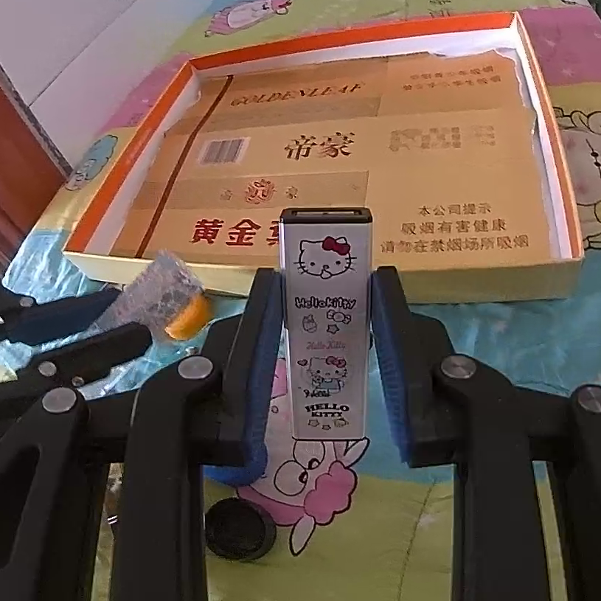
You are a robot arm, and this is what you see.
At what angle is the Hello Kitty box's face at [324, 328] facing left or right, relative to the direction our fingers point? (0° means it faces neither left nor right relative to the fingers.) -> 3° left.
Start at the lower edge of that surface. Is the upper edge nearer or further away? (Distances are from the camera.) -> Nearer.
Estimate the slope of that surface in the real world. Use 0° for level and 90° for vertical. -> 48°.
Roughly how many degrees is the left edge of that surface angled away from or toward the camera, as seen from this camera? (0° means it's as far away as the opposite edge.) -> 4° away.
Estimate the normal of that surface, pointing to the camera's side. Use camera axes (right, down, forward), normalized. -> x=-0.11, y=0.28, z=-0.95
